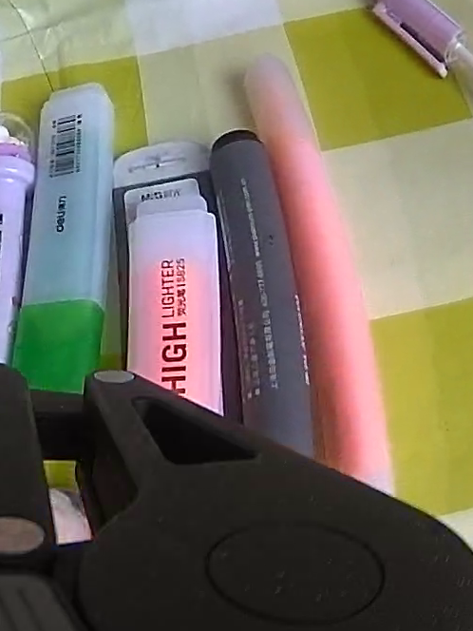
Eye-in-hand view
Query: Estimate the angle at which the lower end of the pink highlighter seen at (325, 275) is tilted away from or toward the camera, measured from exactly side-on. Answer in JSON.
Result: {"direction": "toward", "degrees": 28}
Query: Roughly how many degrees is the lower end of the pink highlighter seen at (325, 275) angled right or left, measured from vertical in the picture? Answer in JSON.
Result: {"direction": "right", "degrees": 12}
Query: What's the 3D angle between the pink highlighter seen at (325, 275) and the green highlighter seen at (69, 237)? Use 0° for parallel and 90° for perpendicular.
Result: 8 deg.
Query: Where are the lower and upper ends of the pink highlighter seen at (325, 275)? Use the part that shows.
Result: (357, 500) and (261, 56)
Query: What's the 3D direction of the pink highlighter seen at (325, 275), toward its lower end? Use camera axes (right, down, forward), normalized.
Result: (0.16, 0.90, -0.41)
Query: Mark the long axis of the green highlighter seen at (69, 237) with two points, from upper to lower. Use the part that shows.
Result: (79, 83) and (51, 391)
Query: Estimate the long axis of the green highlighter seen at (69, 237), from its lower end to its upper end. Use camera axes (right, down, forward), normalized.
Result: (-0.02, -0.93, 0.38)
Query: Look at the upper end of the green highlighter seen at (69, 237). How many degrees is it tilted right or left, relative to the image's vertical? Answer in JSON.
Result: {"direction": "right", "degrees": 5}
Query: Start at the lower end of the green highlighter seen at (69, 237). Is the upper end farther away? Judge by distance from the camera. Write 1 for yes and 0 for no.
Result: 1
